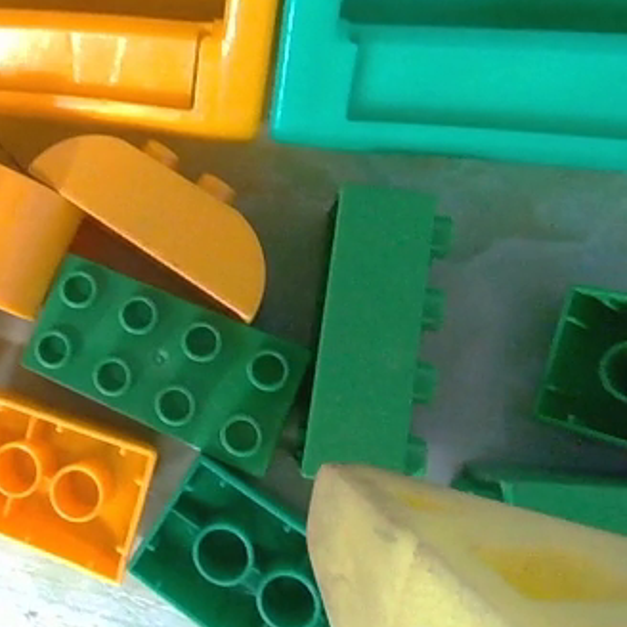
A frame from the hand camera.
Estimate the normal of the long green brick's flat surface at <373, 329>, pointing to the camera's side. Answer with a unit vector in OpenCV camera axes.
[0.08, -0.07, -0.99]
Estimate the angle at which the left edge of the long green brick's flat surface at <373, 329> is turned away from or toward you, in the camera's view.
9 degrees toward
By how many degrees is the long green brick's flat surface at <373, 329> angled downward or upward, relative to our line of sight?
3 degrees up
